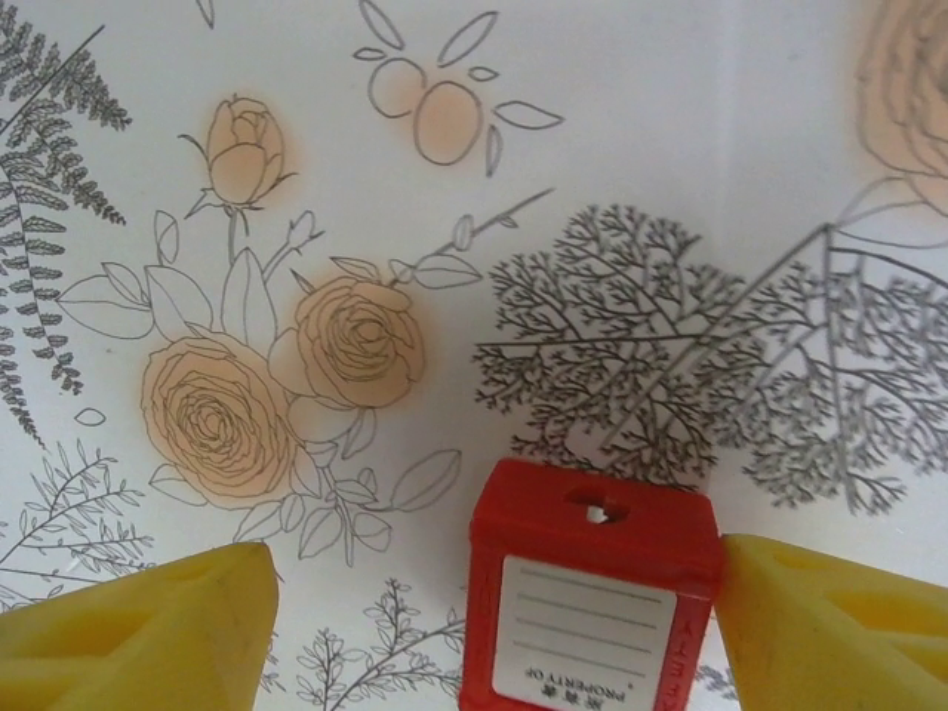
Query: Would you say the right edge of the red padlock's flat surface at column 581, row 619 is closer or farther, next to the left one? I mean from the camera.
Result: Closer.
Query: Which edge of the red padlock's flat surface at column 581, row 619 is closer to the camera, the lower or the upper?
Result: The upper edge.
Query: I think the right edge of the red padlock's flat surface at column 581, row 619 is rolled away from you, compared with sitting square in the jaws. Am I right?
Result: No.
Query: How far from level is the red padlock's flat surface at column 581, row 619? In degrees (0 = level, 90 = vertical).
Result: 1 deg.
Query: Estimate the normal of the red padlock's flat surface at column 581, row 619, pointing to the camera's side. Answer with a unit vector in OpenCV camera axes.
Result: [-0.29, 0.29, -0.91]
